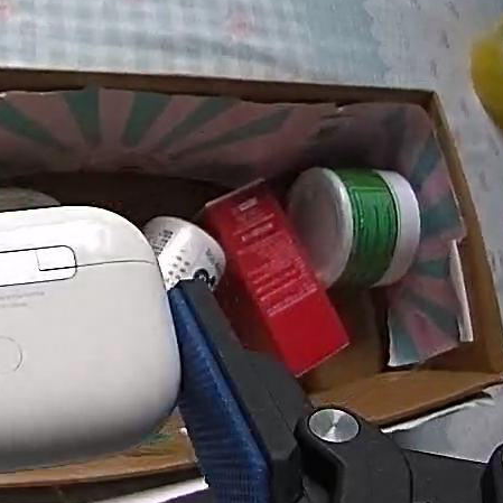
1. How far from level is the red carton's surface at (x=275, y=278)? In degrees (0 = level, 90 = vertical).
3°
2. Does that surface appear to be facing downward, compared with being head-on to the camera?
no
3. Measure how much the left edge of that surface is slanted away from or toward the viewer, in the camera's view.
toward by 26°
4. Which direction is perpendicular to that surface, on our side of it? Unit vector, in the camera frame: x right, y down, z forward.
[0.40, -0.29, -0.87]
